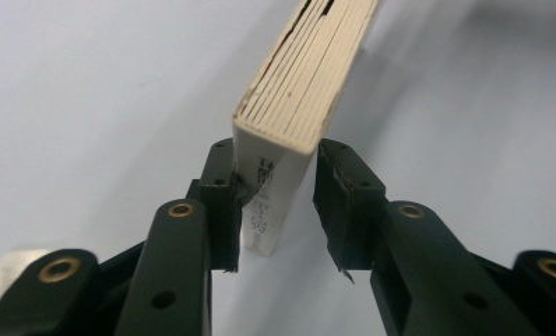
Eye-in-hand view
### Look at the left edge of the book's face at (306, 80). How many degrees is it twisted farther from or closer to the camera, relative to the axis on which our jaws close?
Closer by 5 deg.

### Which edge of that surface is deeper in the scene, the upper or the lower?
Upper.

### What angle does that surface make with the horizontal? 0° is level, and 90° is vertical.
4 deg.

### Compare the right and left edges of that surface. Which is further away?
Right.

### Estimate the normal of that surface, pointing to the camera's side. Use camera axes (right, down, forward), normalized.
[0.14, -0.40, -0.91]

